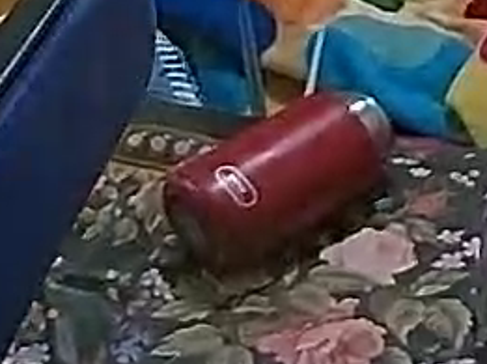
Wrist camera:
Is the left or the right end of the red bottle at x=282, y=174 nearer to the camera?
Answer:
the left end
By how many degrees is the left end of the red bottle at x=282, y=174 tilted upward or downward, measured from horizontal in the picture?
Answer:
downward by 32°
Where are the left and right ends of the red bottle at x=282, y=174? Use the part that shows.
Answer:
x=180, y=235 and x=383, y=110
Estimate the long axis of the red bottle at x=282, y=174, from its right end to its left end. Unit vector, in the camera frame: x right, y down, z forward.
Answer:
(-0.76, 0.48, -0.44)
